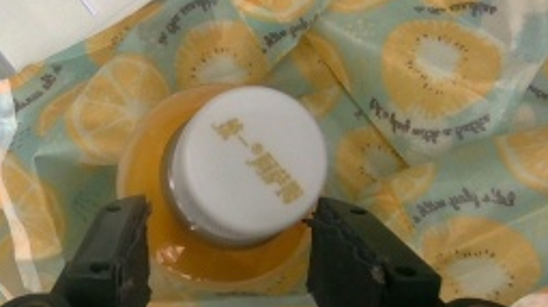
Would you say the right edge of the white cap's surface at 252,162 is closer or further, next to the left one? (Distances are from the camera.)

Further.

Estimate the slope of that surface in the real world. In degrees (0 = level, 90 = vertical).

1°.

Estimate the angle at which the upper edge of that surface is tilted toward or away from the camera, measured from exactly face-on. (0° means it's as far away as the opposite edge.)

9° away from the camera.

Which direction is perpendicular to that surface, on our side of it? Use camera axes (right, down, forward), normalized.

x=0.22, y=-0.17, z=-0.96

